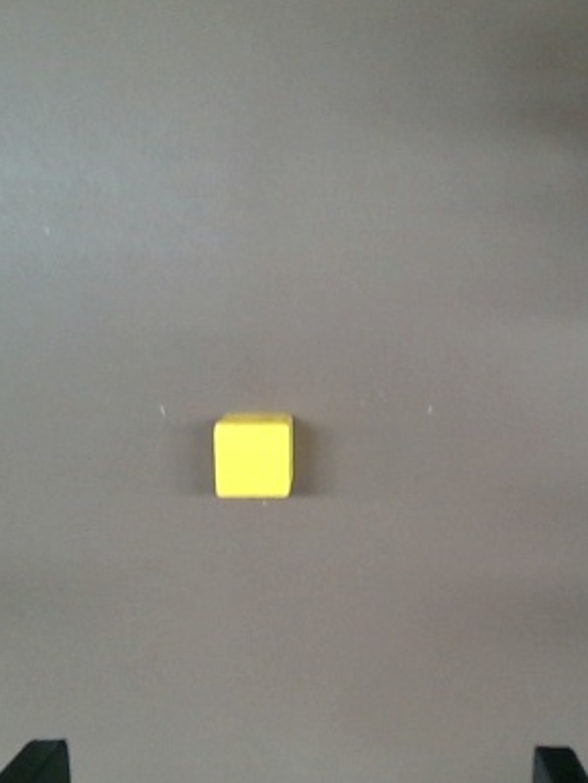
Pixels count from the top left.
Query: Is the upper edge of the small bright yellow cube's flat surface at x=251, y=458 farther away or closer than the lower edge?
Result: Closer
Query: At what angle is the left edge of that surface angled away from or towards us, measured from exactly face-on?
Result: Away from us by 8°
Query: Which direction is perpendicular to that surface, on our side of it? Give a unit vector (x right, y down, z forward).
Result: [-0.08, 0.09, -0.99]
